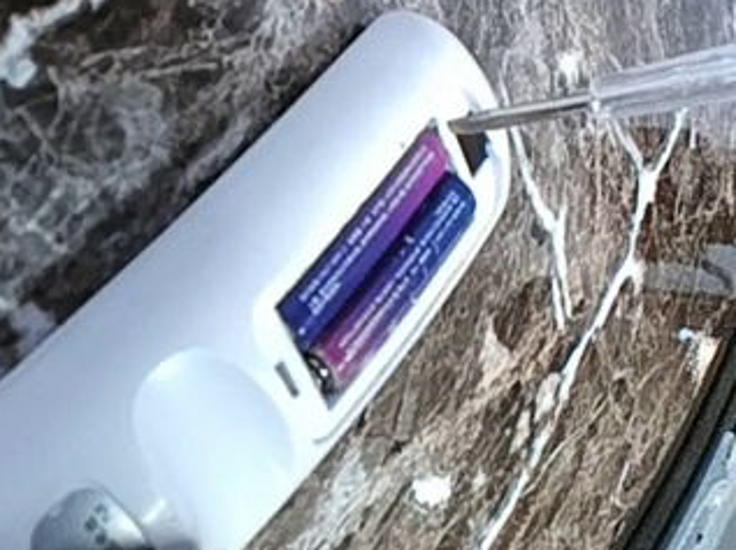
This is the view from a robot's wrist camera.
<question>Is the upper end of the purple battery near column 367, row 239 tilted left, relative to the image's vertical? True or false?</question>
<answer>false</answer>
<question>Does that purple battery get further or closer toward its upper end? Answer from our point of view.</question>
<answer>further</answer>
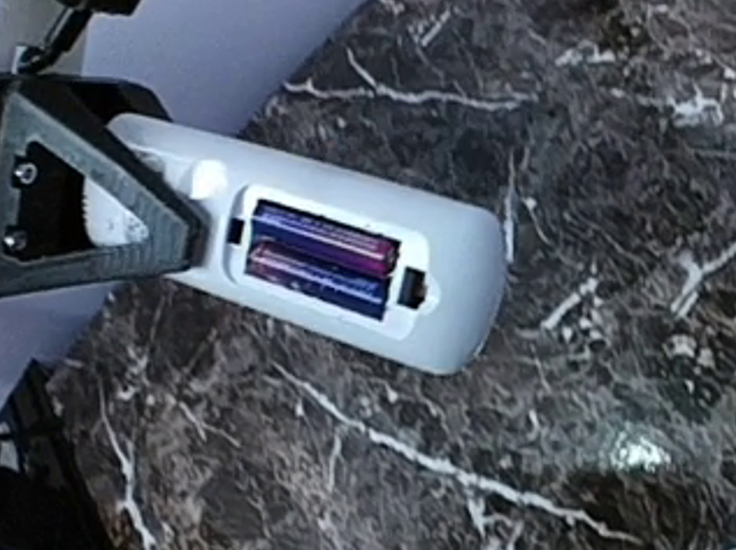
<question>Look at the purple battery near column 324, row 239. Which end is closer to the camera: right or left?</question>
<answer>the right end</answer>
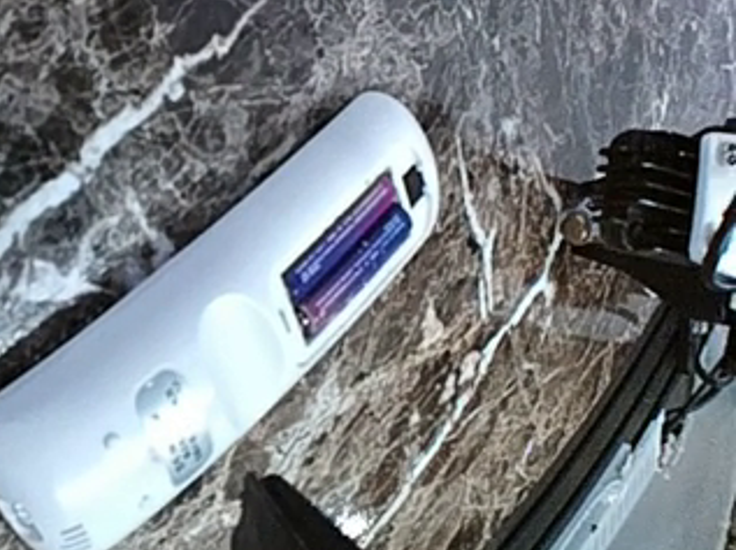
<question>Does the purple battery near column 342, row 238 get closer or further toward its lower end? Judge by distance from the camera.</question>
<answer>closer</answer>
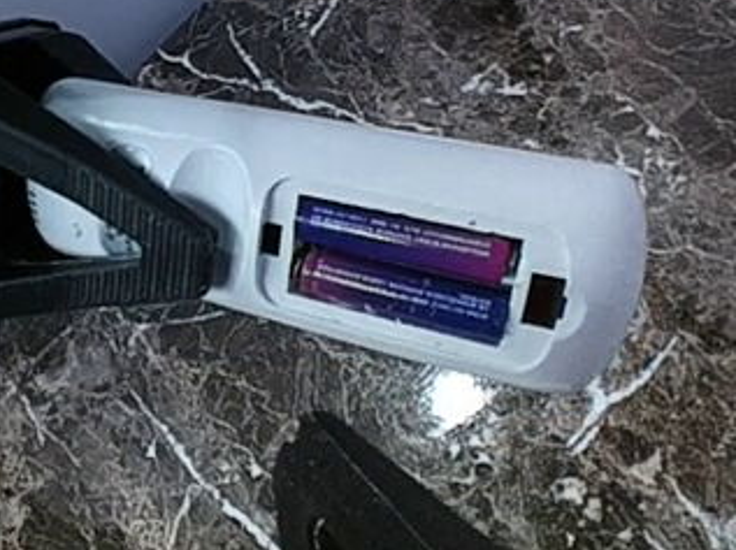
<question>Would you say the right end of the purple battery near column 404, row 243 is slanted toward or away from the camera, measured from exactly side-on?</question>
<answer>toward</answer>
